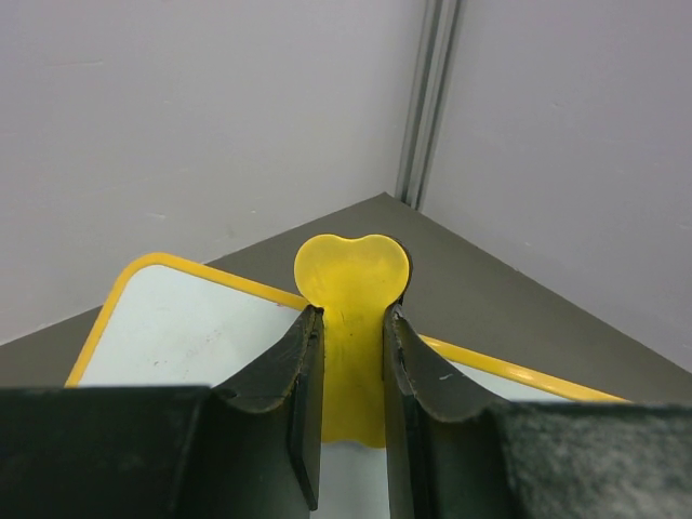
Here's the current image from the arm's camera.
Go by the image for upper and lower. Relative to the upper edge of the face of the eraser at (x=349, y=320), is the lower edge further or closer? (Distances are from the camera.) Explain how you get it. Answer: Normal (right, down, forward): x=-0.12, y=0.10, z=-0.99
Result: further
